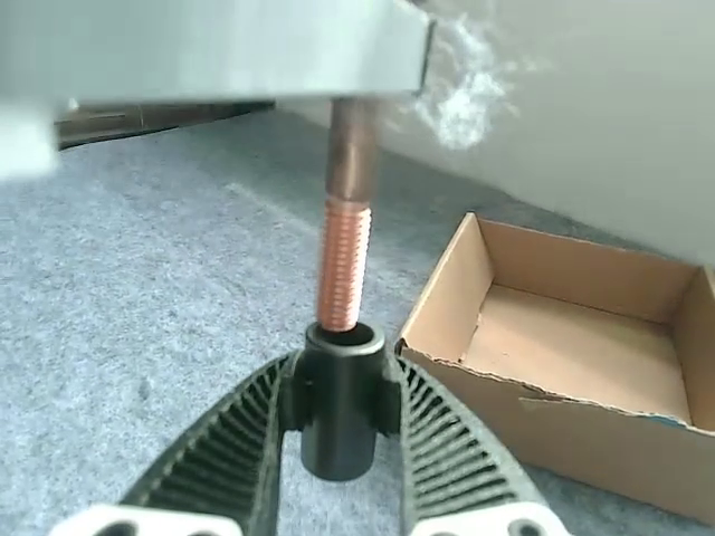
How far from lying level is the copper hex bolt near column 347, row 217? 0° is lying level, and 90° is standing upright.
81 deg.

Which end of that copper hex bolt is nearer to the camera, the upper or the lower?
The upper end.

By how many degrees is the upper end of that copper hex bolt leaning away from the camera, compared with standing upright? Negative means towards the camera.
9

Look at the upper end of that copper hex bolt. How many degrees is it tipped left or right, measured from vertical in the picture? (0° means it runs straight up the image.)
5 deg right.

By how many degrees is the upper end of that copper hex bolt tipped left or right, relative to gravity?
4 deg right.

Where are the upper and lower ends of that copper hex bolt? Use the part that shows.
column 358, row 98 and column 337, row 331

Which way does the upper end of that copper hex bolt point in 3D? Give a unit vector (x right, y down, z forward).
x=0.09, y=-0.91, z=-0.40

